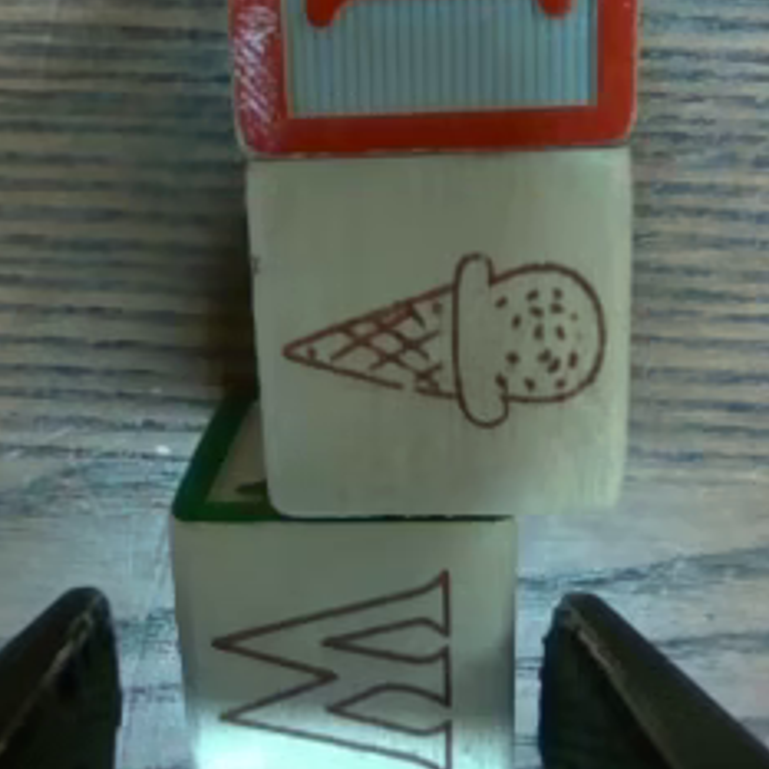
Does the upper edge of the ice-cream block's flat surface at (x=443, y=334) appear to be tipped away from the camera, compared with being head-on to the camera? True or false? false
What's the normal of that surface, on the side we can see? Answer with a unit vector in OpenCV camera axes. x=-0.01, y=0.36, z=-0.93
